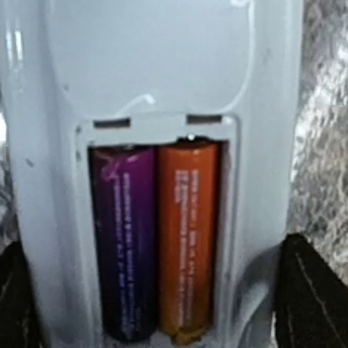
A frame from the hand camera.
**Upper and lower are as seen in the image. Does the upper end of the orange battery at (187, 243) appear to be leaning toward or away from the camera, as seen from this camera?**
Toward the camera.

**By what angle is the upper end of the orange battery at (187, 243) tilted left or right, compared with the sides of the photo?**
Left by 1°.

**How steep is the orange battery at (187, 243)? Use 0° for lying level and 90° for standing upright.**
7°.

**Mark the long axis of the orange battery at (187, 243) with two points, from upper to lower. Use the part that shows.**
(184, 141) and (188, 344)

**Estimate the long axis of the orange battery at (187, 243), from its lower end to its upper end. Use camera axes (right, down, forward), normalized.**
[-0.03, -0.86, -0.51]

